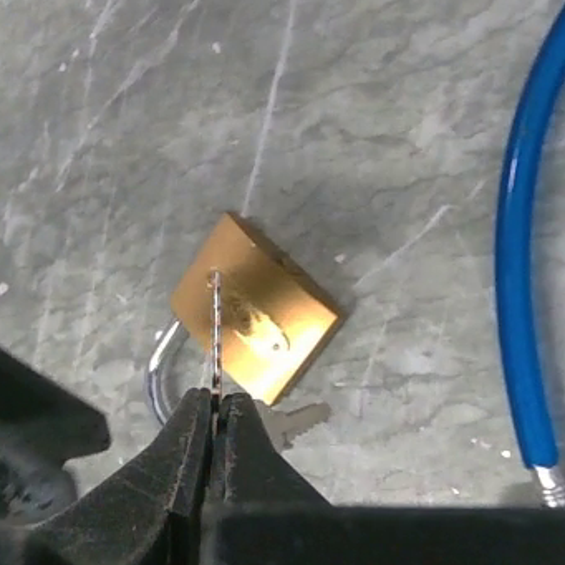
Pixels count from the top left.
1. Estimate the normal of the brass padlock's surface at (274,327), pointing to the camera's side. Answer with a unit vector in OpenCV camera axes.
x=-0.44, y=0.03, z=-0.90
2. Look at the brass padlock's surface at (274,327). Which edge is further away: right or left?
the left edge
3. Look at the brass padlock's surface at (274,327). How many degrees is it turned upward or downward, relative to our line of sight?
5° downward
